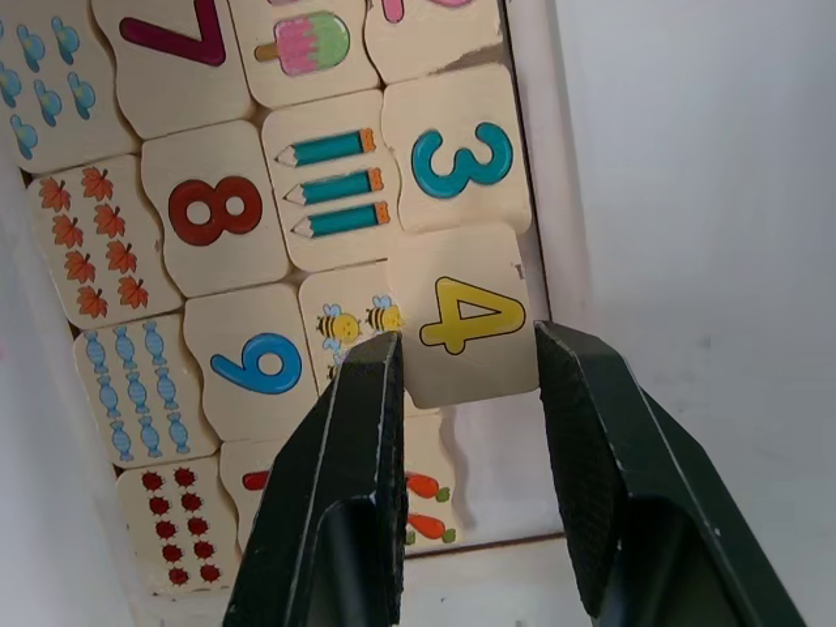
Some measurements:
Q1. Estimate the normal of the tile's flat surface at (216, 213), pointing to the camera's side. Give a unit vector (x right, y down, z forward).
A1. x=-0.03, y=0.21, z=-0.98

